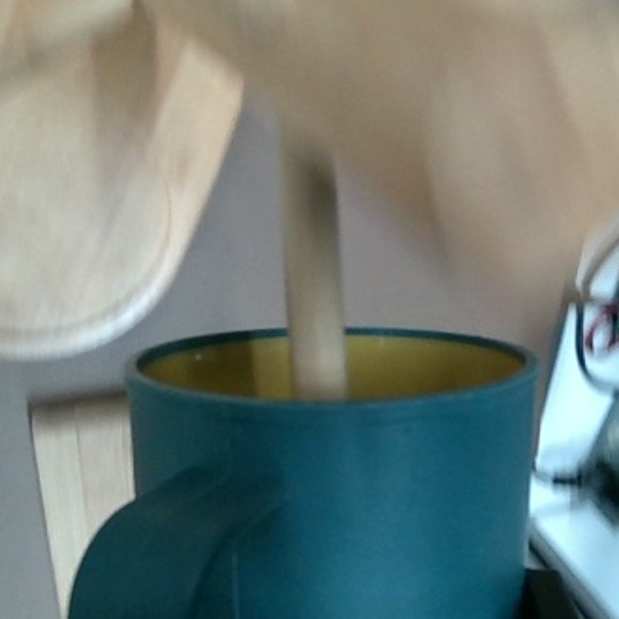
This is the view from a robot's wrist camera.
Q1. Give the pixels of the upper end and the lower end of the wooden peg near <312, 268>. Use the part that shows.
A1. <305, 131> and <320, 401>

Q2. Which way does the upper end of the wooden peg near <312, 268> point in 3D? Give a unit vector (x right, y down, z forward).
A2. [-0.05, -0.91, -0.42]

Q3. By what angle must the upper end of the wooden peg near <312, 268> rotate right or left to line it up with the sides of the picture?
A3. Turn it 3 degrees right

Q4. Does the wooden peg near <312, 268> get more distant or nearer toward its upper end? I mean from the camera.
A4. Nearer

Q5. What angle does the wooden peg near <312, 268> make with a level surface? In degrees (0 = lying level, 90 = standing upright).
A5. 6 degrees

